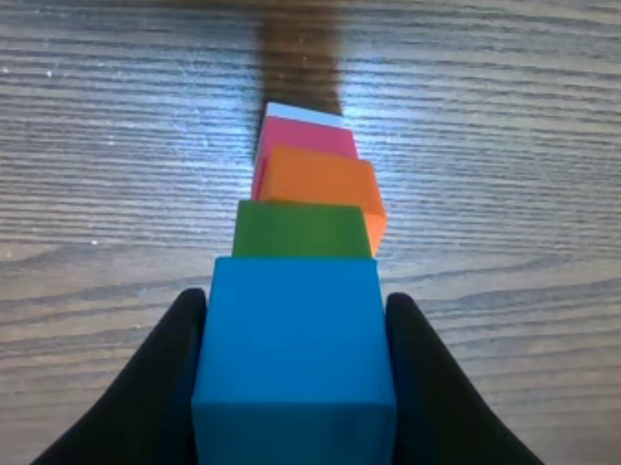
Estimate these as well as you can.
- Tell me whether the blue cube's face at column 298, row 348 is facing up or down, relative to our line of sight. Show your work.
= Normal (right, down, forward): x=0.08, y=-0.69, z=-0.72
Result: Up.
